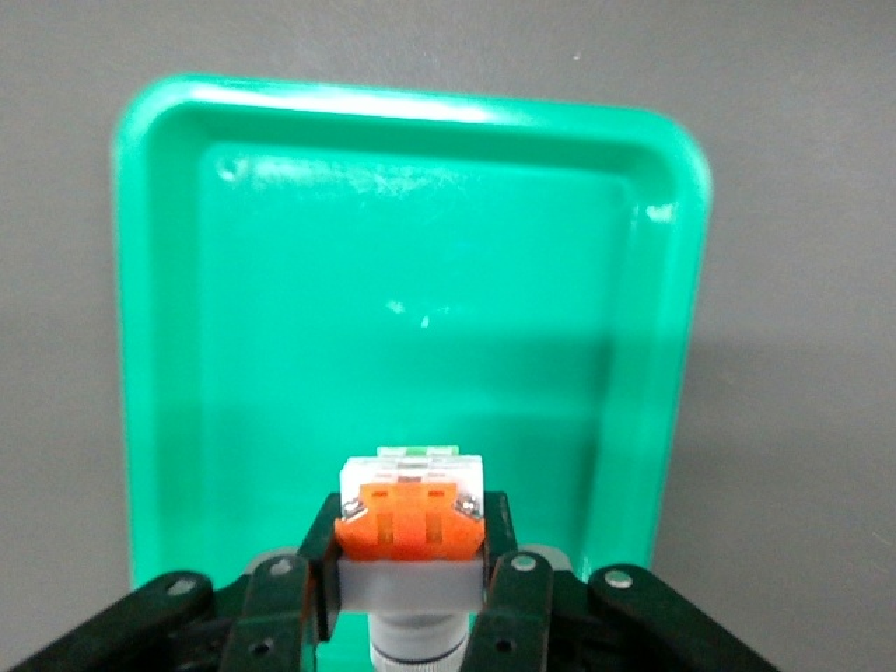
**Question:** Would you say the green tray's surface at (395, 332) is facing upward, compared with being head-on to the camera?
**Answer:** no

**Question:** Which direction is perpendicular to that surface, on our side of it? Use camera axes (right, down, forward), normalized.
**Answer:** [-0.03, 0.19, -0.98]

